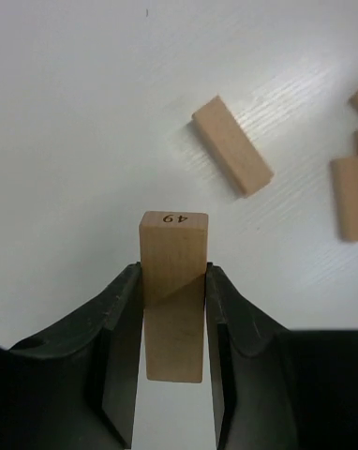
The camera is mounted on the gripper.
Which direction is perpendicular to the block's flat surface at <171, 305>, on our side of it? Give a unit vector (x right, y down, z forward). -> [-0.07, 0.40, -0.91]
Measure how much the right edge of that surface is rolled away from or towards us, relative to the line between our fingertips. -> Towards us by 3 deg
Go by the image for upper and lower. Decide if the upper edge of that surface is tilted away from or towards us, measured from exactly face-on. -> Towards us
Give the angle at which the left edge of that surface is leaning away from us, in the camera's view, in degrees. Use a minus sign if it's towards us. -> 6
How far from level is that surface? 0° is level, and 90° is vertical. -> 16 deg
